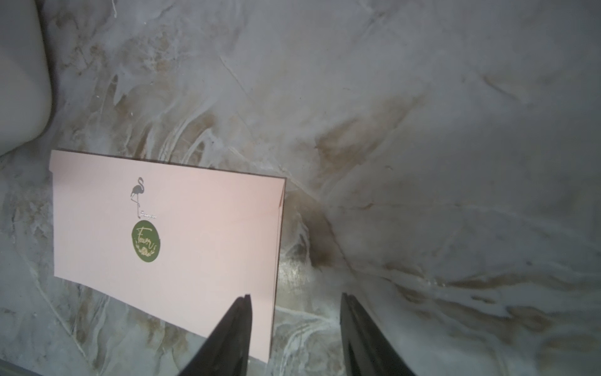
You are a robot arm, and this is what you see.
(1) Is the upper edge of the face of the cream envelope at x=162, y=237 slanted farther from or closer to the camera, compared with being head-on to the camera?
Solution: closer to the camera
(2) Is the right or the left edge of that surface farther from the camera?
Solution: the left edge
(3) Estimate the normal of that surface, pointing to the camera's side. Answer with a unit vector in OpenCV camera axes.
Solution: [-0.29, 0.07, -0.95]
